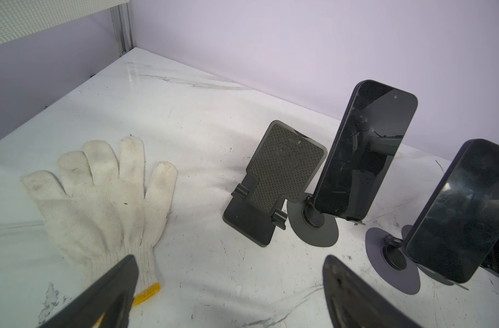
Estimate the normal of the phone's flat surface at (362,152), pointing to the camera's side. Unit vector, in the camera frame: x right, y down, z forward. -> x=0.11, y=0.25, z=-0.96
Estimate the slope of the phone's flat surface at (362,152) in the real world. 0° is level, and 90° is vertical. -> 55 degrees
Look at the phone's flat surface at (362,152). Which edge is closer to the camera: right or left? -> Left
